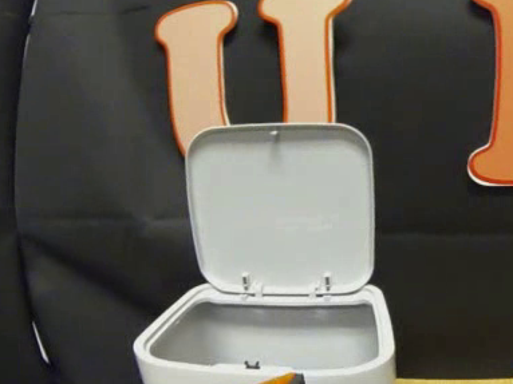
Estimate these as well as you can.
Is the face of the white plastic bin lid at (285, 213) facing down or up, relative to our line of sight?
Down
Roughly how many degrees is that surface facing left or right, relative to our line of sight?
11 deg left
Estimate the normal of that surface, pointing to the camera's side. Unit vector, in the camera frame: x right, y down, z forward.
(-0.25, 0.18, -0.95)
